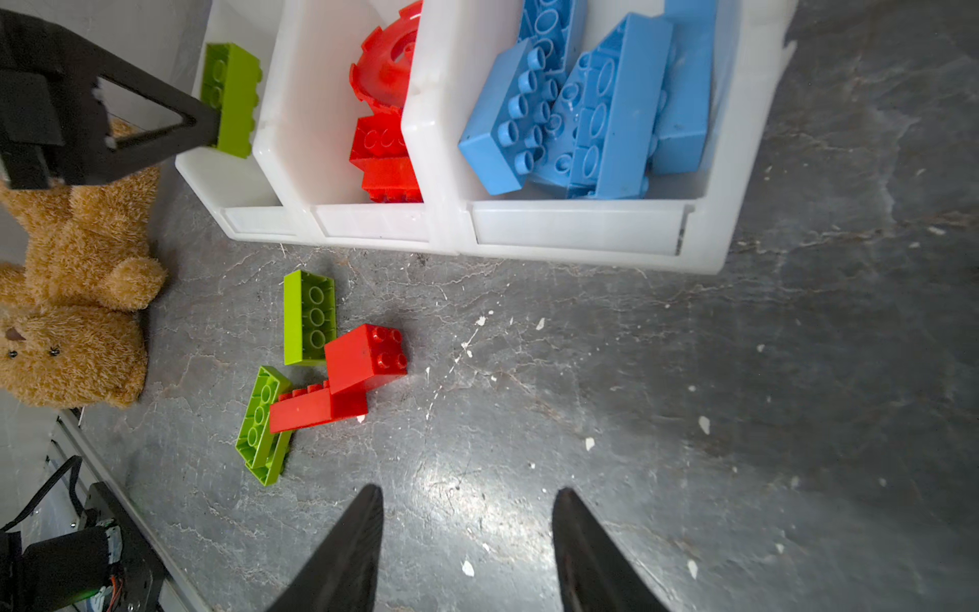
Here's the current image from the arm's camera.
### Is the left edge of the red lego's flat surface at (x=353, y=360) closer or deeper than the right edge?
deeper

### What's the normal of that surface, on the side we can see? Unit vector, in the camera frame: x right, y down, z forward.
[-0.43, -0.14, -0.89]

